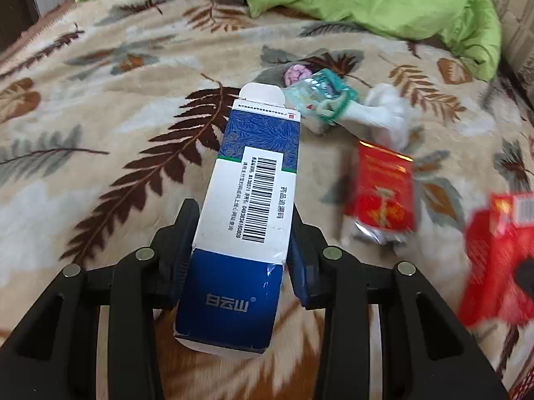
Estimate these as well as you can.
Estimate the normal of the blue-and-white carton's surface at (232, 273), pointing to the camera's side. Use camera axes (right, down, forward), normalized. [0.10, -0.32, -0.94]
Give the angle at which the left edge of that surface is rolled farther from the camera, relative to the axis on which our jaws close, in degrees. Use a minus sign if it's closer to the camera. 1
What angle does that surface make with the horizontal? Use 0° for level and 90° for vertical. 9°.
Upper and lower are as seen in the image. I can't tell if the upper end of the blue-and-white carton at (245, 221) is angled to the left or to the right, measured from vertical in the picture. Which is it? Right.
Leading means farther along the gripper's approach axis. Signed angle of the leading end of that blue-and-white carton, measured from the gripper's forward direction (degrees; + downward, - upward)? -40
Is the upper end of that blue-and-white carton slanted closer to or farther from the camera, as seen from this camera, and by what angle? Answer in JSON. {"direction": "farther", "degrees": 22}
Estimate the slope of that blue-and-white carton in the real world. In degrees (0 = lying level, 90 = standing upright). 7°.
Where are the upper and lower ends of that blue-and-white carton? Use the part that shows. (265, 84) and (221, 355)
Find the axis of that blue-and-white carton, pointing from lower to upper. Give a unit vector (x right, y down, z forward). [0.11, -0.92, 0.37]
